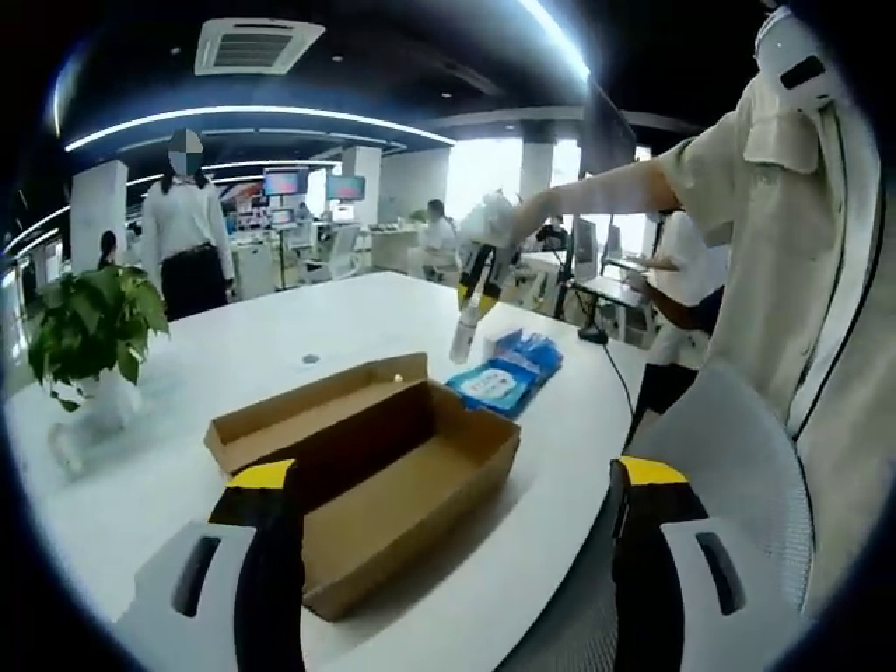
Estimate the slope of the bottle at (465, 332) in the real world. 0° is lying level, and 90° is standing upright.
80°

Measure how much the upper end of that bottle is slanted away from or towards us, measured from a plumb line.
towards by 4°

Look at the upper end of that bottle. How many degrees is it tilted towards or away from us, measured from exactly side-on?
towards by 27°

